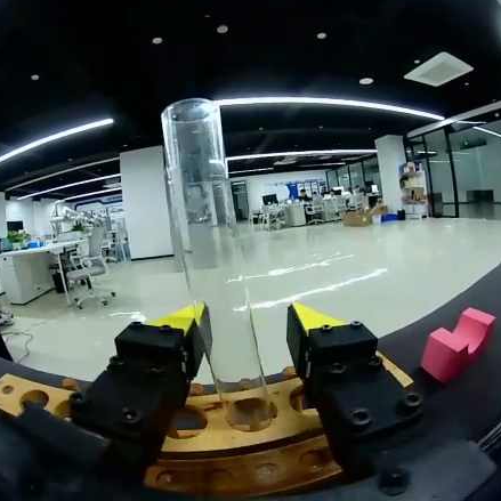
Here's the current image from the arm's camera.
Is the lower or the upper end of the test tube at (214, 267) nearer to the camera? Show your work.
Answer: Ends: lower (257, 429); upper (188, 99)
Axis, upper to lower (right, down, forward): (0.18, 0.98, 0.11)
Result: Upper.
